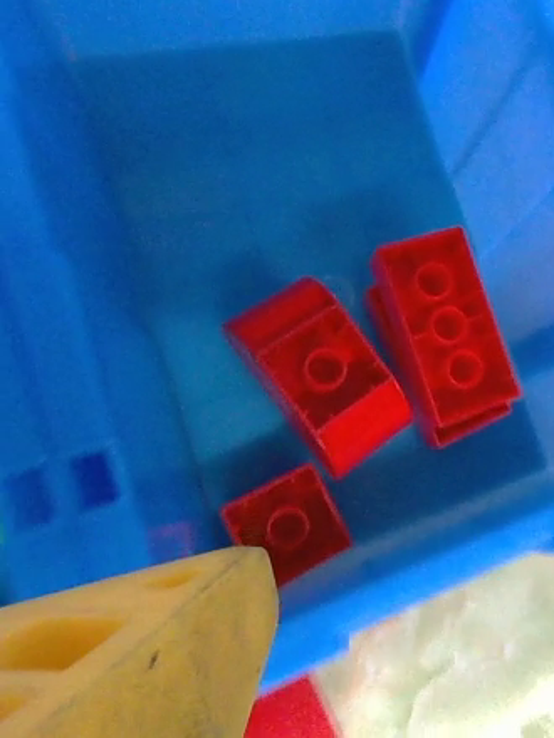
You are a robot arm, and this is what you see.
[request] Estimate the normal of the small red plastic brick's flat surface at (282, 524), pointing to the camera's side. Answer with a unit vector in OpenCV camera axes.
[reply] [0.00, -0.15, -0.99]
